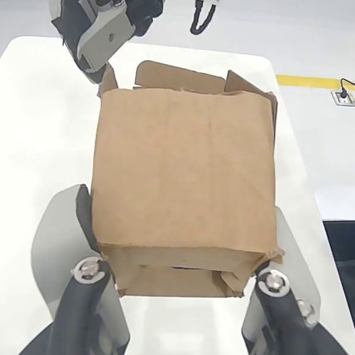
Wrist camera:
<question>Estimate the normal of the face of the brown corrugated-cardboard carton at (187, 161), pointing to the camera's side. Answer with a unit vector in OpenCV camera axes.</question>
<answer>(0.01, -0.49, -0.87)</answer>
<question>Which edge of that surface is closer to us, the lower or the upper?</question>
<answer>lower</answer>
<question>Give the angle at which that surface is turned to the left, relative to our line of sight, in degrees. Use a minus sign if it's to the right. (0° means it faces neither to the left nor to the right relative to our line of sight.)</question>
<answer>-3</answer>
